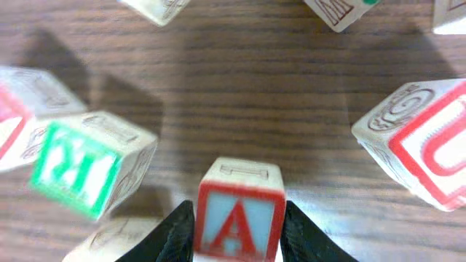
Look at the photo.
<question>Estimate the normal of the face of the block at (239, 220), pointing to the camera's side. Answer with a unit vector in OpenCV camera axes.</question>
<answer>x=-0.08, y=0.03, z=-1.00</answer>
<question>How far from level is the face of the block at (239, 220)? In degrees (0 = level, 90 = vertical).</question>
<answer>7 degrees.</answer>
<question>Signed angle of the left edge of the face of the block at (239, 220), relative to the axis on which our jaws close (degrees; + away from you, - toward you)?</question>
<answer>4</answer>
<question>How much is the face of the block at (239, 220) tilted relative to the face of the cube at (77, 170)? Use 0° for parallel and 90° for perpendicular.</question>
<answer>6 degrees.</answer>
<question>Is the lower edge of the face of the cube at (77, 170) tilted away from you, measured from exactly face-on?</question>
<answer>Yes.</answer>
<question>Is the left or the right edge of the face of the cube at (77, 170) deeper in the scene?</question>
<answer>Left.</answer>
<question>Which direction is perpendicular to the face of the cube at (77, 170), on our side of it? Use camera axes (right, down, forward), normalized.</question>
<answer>x=-0.10, y=0.13, z=-0.99</answer>
